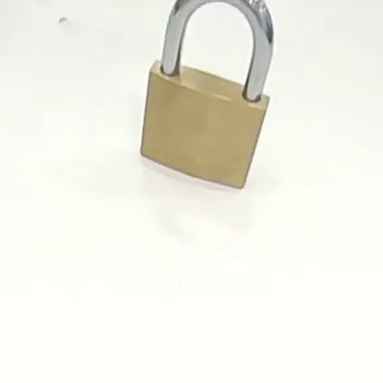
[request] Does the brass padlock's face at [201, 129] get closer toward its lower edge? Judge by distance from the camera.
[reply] No.
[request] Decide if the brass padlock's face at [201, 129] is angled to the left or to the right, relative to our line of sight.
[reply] To the left.
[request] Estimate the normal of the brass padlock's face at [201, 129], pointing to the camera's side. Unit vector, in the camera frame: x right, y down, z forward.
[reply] x=-0.26, y=0.37, z=-0.89
